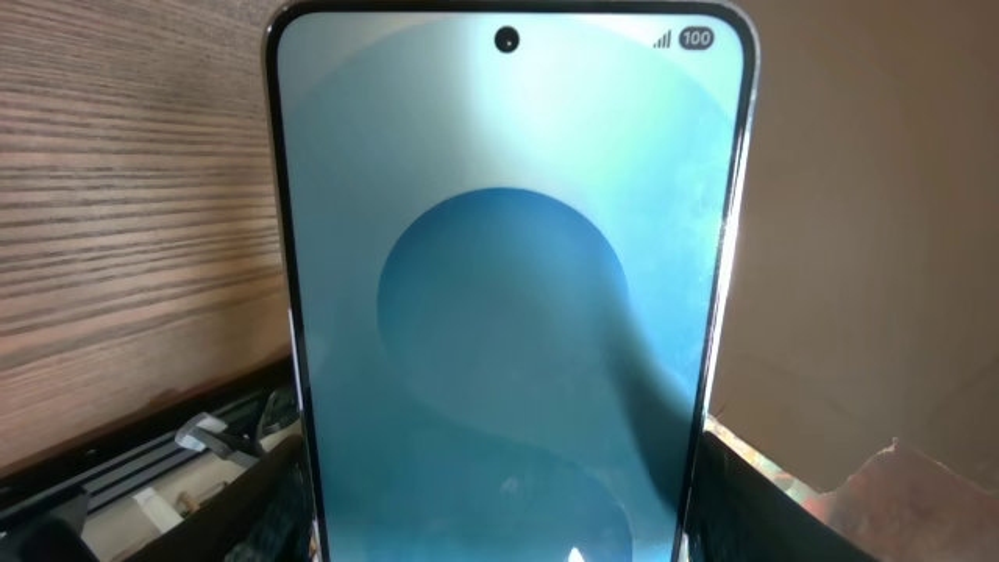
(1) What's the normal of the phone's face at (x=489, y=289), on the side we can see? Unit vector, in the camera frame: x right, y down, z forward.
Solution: [0.01, 0.26, -0.96]
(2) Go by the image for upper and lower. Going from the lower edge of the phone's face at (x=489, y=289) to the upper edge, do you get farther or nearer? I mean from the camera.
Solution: nearer
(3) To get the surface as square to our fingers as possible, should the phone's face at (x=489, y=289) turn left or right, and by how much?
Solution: 0°
